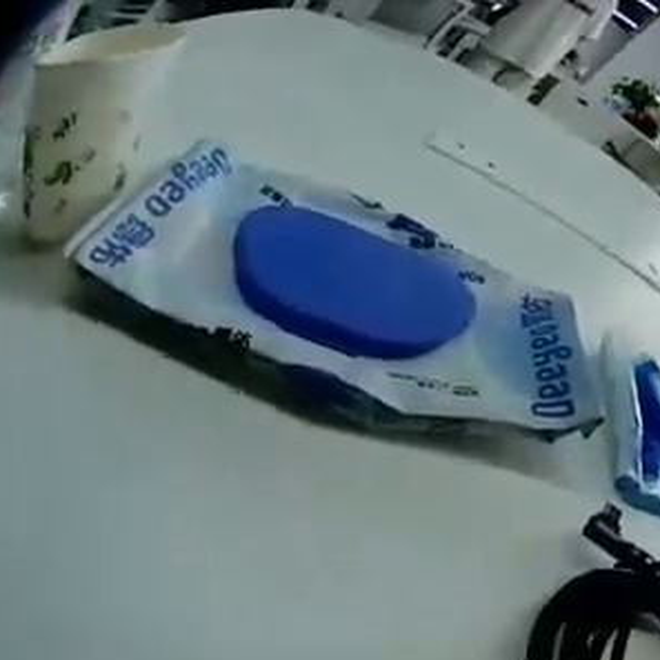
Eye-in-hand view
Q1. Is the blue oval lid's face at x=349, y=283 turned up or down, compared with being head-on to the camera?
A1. Up

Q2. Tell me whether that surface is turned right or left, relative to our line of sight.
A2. Right

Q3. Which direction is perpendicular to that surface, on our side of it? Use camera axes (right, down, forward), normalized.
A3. x=0.28, y=-0.70, z=-0.65

